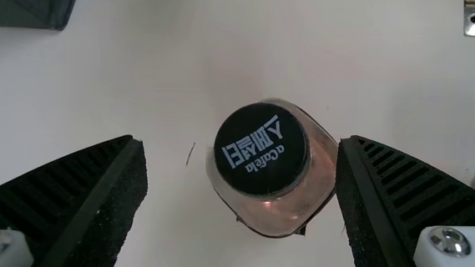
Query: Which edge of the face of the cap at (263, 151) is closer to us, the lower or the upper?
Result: lower
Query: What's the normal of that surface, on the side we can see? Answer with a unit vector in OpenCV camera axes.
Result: [-0.20, -0.24, -0.95]
